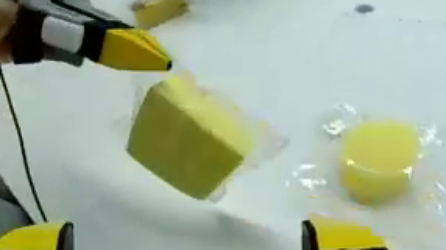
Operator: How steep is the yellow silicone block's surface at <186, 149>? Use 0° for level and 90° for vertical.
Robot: 70 deg
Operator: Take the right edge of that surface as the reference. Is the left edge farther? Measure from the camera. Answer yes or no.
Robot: yes
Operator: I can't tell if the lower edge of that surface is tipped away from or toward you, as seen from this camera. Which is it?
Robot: away from me
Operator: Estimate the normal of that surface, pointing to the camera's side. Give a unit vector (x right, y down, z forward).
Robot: [-0.31, 0.40, -0.86]
